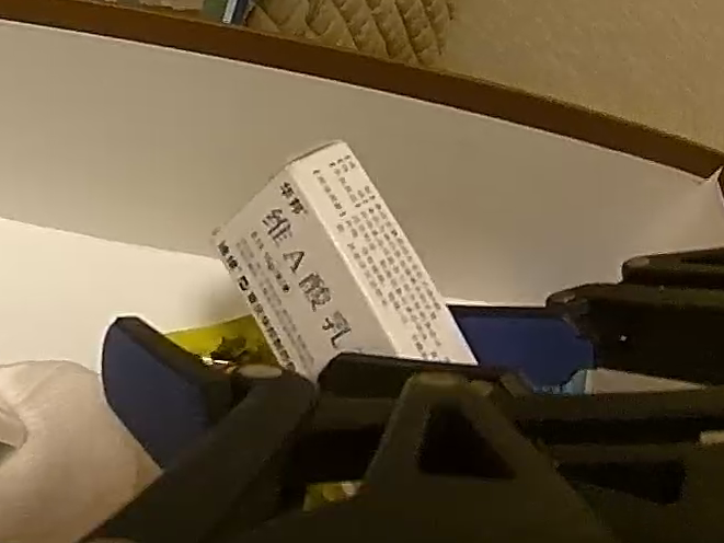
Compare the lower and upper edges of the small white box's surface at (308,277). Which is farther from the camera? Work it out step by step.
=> Normal (right, down, forward): x=-0.56, y=0.26, z=-0.79
Result: lower
